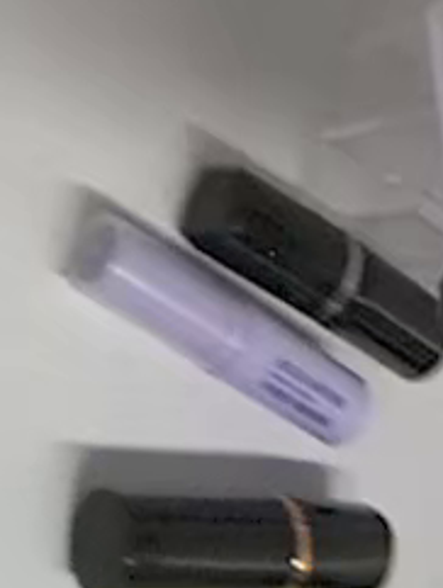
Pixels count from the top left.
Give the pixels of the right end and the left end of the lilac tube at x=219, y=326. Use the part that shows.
x=362, y=427 and x=81, y=229
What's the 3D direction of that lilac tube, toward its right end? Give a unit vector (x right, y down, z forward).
(0.70, 0.46, 0.54)
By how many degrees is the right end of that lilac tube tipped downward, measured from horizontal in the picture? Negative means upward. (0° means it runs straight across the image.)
35
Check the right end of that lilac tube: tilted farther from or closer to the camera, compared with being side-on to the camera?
Farther.
